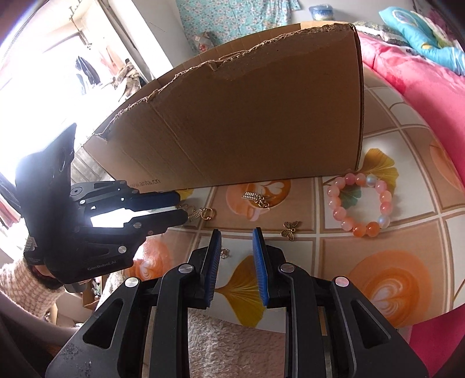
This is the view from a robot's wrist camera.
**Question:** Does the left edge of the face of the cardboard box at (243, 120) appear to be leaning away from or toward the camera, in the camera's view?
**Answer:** away from the camera

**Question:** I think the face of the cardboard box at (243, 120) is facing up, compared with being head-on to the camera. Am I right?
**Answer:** no

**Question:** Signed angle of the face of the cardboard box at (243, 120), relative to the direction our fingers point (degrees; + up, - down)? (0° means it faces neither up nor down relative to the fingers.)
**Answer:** -40

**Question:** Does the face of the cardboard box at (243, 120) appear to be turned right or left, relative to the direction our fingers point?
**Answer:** left

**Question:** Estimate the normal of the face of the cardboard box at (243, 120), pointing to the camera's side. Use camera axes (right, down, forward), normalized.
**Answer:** (-0.19, 0.79, -0.58)

